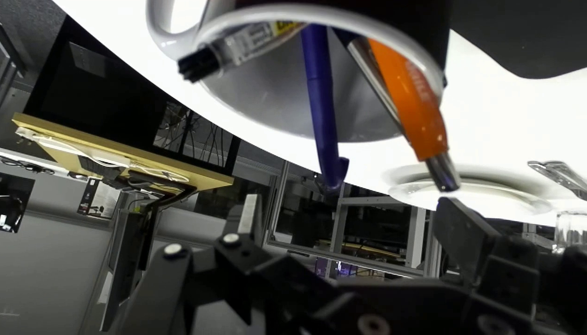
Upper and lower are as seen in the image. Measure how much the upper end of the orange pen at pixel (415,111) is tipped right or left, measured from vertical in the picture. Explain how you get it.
Ends: upper (379,33); lower (452,190)
Result: Left by 25 degrees.
